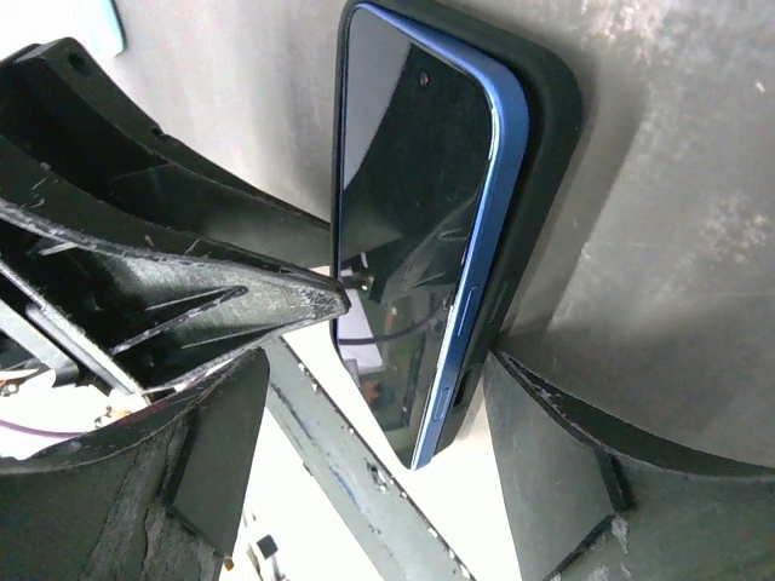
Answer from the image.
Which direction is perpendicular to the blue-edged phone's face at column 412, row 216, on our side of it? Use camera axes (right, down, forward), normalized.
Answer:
(-0.86, 0.28, -0.43)
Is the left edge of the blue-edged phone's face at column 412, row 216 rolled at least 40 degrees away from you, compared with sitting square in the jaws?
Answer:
Yes
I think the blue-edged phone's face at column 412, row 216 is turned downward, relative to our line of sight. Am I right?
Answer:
Yes
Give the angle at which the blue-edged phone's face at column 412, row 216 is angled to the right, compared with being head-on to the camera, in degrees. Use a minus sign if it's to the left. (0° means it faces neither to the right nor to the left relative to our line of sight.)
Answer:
-59
